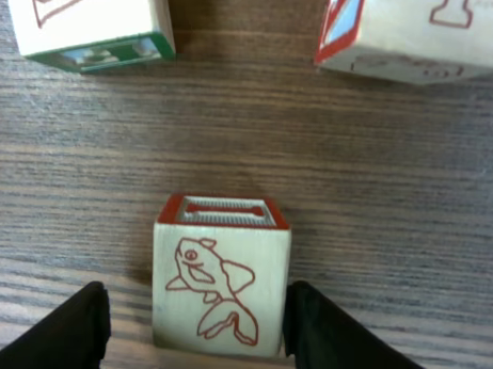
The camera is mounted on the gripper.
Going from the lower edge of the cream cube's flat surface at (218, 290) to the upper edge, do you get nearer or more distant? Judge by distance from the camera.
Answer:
nearer
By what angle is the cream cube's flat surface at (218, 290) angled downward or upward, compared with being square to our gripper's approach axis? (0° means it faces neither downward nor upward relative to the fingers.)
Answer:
up by 19 degrees
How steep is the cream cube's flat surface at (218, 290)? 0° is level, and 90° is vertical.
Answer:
3 degrees
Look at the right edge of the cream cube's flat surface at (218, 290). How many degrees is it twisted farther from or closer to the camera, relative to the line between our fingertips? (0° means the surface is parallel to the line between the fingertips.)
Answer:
closer by 3 degrees
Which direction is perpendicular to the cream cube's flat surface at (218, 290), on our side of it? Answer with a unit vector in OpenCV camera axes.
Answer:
[0.07, 0.14, -0.99]
